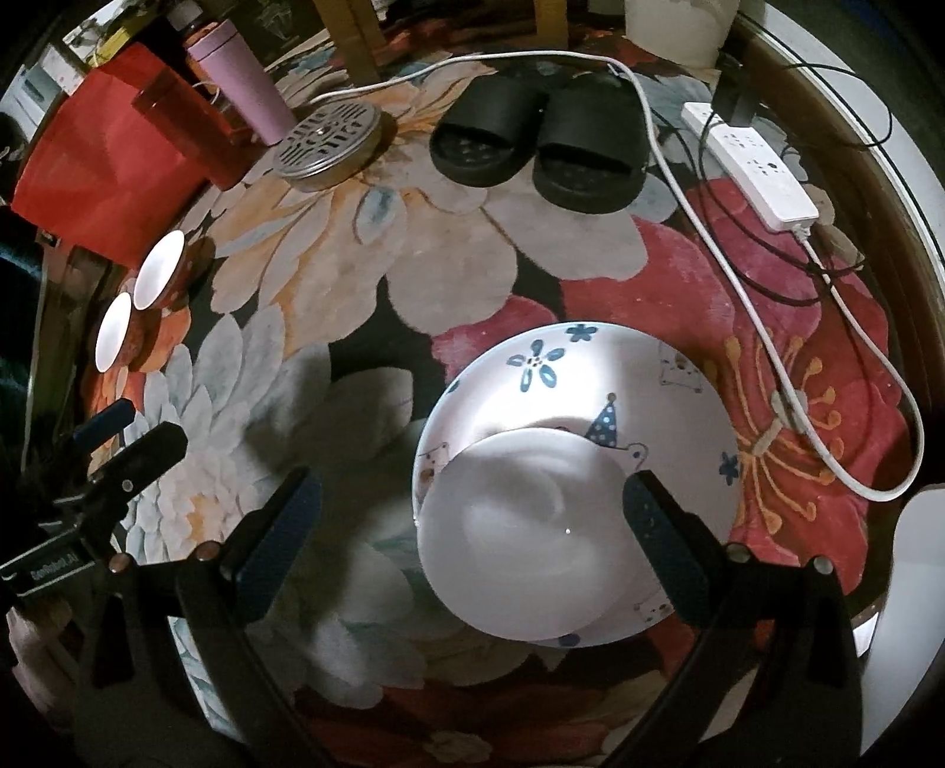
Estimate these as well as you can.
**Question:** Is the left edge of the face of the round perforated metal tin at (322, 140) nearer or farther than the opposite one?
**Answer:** Farther.

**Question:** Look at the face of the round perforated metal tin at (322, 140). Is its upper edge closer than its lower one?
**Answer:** No.

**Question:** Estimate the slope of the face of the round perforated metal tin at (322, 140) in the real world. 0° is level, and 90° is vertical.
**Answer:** 2°.

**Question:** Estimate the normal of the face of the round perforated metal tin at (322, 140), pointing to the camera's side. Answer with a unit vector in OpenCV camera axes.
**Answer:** [-0.17, -0.24, -0.96]

